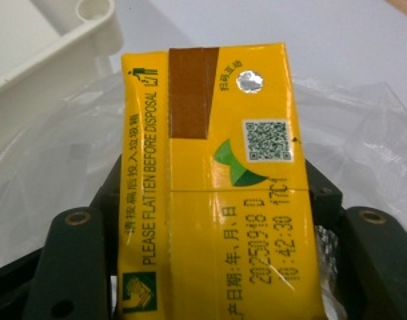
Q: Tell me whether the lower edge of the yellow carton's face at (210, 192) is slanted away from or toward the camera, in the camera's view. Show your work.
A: Normal (right, down, forward): [-0.03, -0.31, -0.95]
Result: toward the camera
